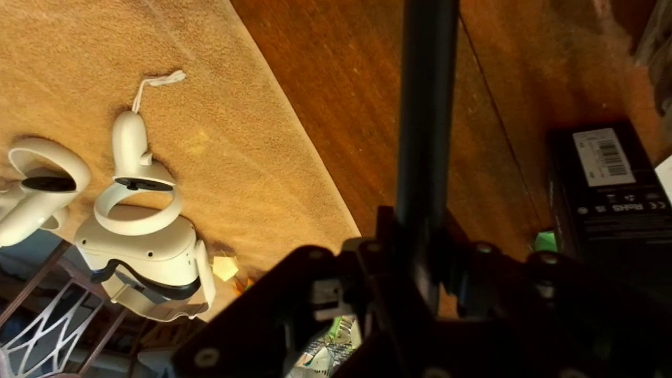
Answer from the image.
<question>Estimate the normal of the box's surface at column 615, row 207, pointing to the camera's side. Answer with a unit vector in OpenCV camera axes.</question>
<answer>(-0.32, -0.67, -0.66)</answer>
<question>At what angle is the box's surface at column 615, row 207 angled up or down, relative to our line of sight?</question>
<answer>Up by 41 deg</answer>
